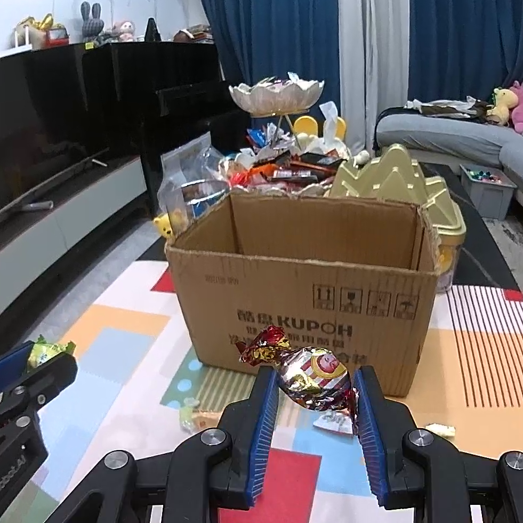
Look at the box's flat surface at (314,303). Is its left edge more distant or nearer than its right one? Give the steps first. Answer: Normal (right, down, forward): [-0.35, 0.52, -0.78]
Result: More distant.
